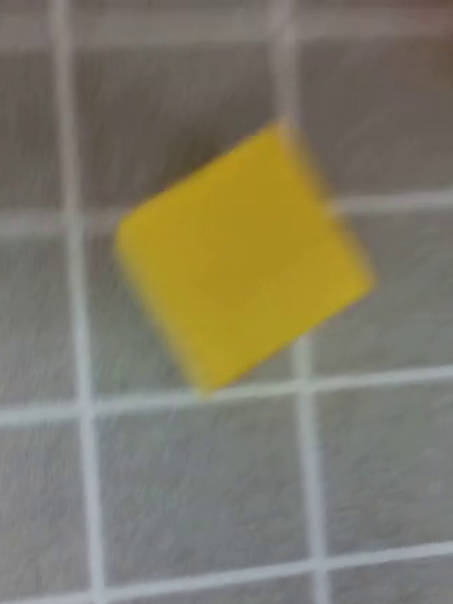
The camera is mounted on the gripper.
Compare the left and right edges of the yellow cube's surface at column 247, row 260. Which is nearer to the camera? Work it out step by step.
Normal (right, down, forward): x=0.19, y=-0.11, z=-0.98
Result: Left

